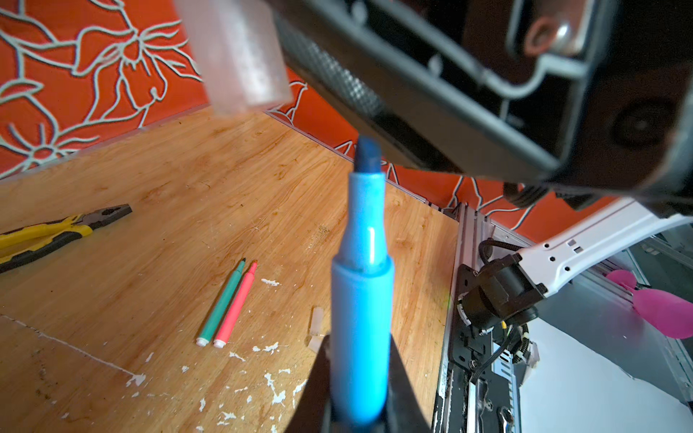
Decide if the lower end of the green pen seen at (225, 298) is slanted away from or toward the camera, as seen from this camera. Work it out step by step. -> Ends: lower (201, 346); upper (245, 258)
Axis, upper to lower (right, down, forward): x=-0.16, y=0.73, z=-0.67
Result: toward
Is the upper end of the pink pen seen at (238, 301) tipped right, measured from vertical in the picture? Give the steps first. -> Ends: upper (256, 261); lower (218, 347)
Result: yep
